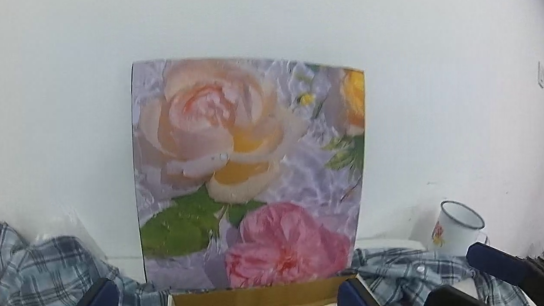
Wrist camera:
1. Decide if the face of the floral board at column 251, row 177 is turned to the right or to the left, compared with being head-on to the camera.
Right
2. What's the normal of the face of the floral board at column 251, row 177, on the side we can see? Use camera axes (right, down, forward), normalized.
(0.22, 0.06, -0.97)
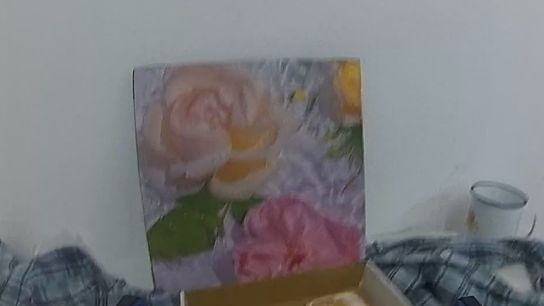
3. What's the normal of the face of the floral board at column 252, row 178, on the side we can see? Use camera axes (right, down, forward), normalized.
(0.17, 0.03, -0.98)
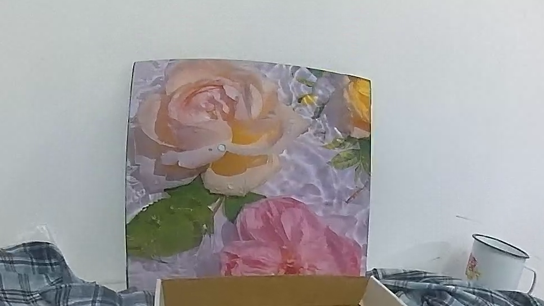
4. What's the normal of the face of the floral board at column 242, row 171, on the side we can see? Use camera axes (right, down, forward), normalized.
(0.24, -0.10, -0.97)
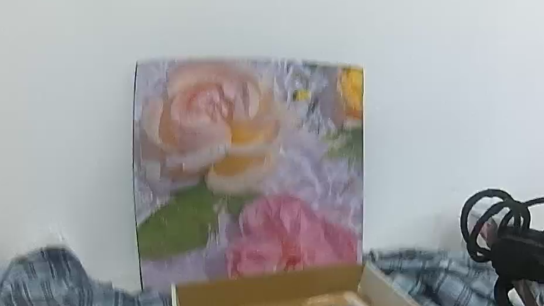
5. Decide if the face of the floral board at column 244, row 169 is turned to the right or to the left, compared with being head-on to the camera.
Right
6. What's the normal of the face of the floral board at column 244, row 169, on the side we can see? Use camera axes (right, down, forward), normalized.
(0.22, -0.10, -0.97)
